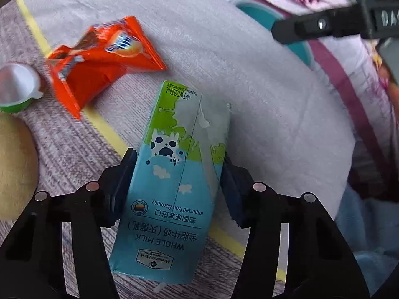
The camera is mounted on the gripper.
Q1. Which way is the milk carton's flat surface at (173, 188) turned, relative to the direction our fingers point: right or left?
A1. right

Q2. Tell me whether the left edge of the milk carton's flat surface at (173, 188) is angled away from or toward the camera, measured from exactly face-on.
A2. toward

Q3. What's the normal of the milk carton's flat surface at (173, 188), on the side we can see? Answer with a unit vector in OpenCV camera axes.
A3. [0.28, -0.26, -0.93]

